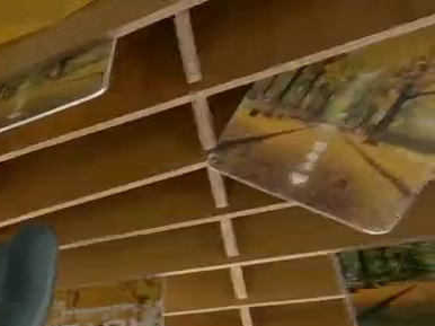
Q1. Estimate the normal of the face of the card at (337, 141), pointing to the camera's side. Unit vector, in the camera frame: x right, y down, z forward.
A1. [-0.15, -0.29, -0.94]

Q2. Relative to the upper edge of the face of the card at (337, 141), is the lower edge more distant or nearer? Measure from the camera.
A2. nearer

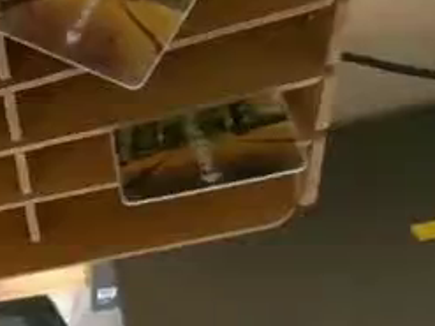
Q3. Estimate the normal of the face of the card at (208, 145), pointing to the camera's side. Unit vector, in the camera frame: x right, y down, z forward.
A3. [0.02, -0.74, -0.68]

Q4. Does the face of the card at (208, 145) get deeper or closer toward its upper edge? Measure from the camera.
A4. deeper

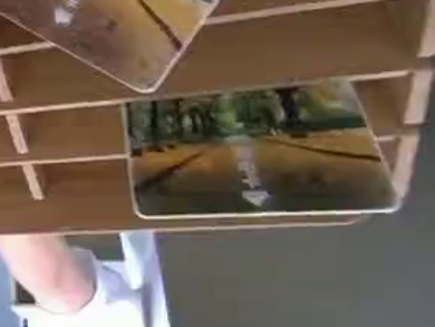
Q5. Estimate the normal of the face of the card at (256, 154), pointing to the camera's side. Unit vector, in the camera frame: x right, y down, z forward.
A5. [0.04, -0.56, -0.82]

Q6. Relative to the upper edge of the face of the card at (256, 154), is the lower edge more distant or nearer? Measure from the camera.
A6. nearer

